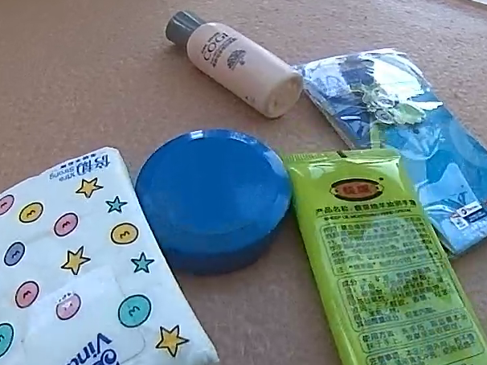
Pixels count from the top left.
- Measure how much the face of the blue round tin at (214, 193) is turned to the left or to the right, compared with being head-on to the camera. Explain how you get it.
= Normal (right, down, forward): (0.11, -0.62, -0.77)
Result: Right by 4°
